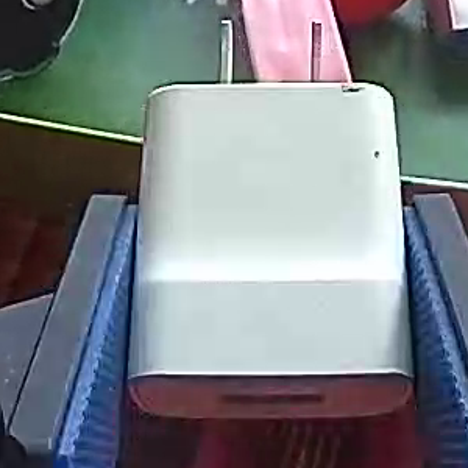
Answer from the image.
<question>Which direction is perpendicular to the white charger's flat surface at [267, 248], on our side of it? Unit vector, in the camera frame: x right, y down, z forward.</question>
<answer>[-0.06, -0.40, -0.92]</answer>
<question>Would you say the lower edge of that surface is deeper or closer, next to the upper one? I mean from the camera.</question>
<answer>closer</answer>
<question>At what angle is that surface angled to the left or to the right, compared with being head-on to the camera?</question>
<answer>left by 2°</answer>
